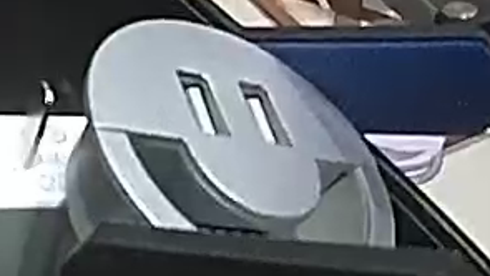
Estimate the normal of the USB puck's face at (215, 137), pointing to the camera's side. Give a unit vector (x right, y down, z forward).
[0.51, -0.67, -0.53]
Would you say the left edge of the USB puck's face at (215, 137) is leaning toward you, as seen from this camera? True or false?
True
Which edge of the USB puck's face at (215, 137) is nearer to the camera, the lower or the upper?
The lower edge
